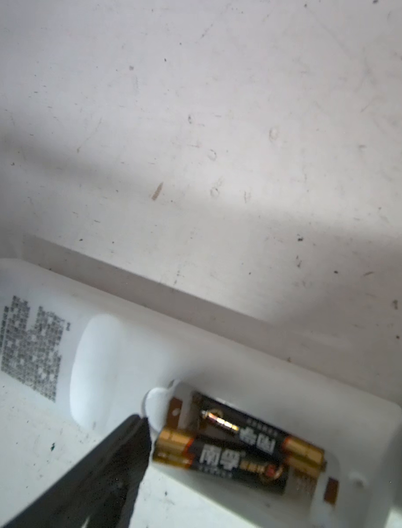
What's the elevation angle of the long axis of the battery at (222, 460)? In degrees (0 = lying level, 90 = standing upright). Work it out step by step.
Ends: left (156, 439); right (287, 481)
Axis, right to left (right, down, forward): x=-0.92, y=-0.29, z=0.25
Up: x=-0.54, y=0.01, z=-0.84
Result: 16°
